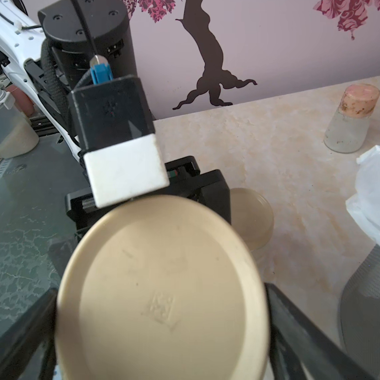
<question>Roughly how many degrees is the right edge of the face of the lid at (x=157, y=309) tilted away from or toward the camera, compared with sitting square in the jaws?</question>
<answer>Toward the camera by 7 deg</answer>
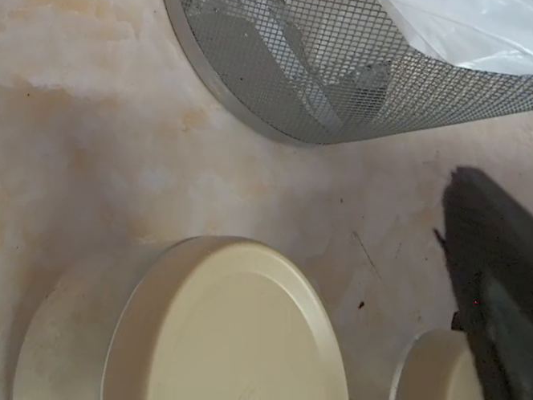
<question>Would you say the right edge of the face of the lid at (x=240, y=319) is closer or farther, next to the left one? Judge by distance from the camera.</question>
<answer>Farther</answer>
